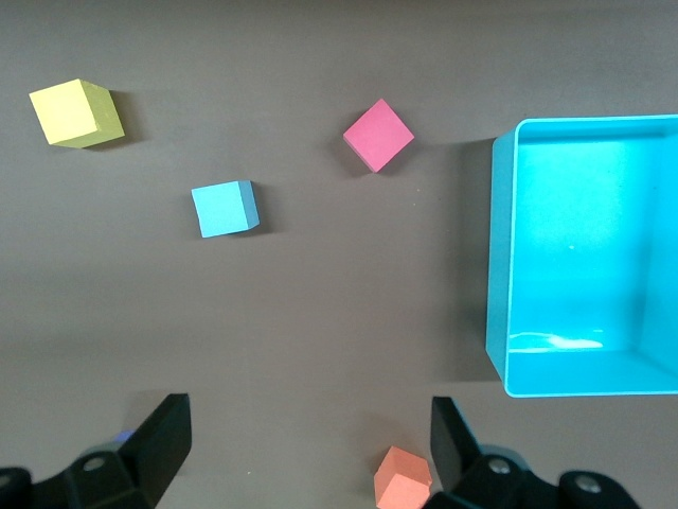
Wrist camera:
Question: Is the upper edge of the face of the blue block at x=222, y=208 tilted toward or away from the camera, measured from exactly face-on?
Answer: toward the camera

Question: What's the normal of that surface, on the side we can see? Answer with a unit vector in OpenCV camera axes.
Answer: x=0.07, y=0.26, z=-0.96

